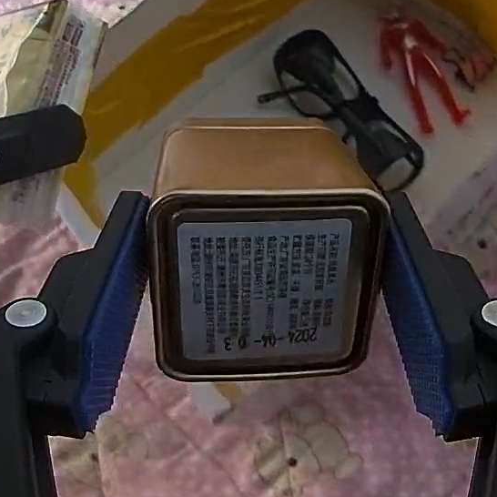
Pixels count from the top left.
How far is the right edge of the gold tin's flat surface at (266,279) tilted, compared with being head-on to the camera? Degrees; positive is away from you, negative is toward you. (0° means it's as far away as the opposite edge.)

6

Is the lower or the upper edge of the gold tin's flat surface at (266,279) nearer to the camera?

The upper edge.

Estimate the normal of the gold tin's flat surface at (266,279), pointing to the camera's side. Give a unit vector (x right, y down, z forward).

[0.06, 0.46, -0.89]

